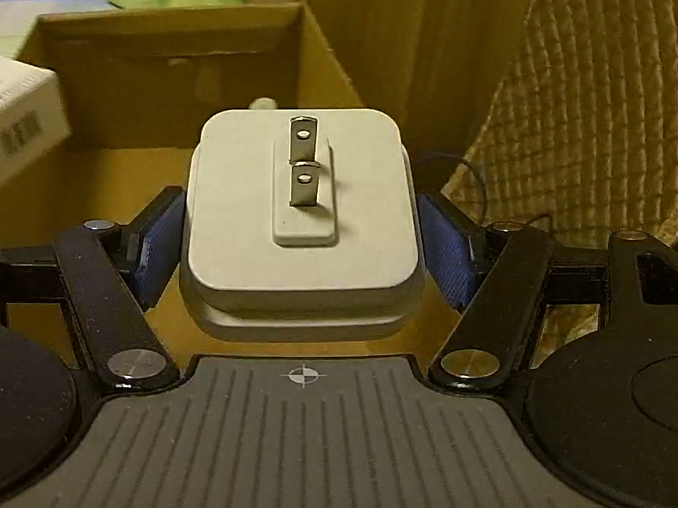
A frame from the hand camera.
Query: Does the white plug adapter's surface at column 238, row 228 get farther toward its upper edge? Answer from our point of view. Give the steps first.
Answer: Normal (right, down, forward): (0.04, -0.50, -0.87)
Result: yes
